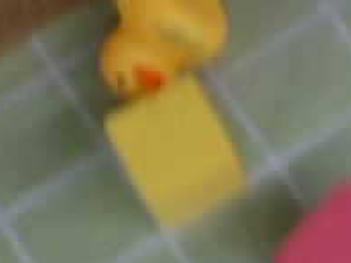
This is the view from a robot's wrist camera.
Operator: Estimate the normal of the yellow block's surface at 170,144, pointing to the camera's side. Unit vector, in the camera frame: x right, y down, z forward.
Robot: (-0.15, -0.30, -0.94)
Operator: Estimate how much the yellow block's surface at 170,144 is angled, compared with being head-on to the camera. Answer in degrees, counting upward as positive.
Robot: 17
